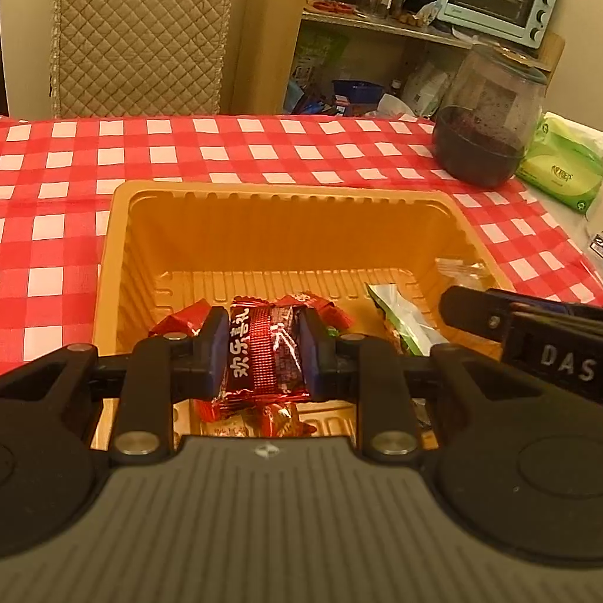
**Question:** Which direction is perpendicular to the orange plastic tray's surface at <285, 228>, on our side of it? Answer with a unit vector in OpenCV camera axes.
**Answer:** [0.26, 0.58, -0.78]

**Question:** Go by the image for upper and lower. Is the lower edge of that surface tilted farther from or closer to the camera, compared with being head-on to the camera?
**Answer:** farther

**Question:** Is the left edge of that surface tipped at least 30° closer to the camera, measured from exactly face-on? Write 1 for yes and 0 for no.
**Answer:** 0

